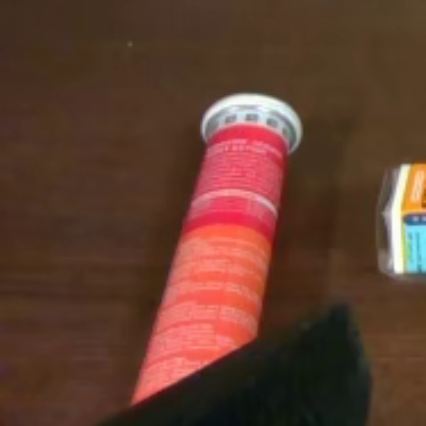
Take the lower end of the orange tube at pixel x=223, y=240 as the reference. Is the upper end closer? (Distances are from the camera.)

Nope

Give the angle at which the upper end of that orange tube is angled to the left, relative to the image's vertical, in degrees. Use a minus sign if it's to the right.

-15

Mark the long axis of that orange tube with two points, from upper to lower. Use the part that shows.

x=262, y=95 and x=179, y=402

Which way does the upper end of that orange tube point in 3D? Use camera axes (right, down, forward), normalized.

x=0.15, y=-0.74, z=0.66

